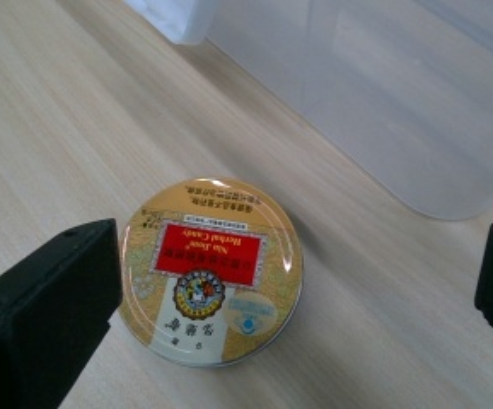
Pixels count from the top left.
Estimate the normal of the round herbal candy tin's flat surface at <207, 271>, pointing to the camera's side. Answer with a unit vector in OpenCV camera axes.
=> (-0.06, -0.38, -0.92)
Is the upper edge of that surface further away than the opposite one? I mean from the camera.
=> yes
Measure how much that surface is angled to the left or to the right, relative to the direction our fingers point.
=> to the left by 2°
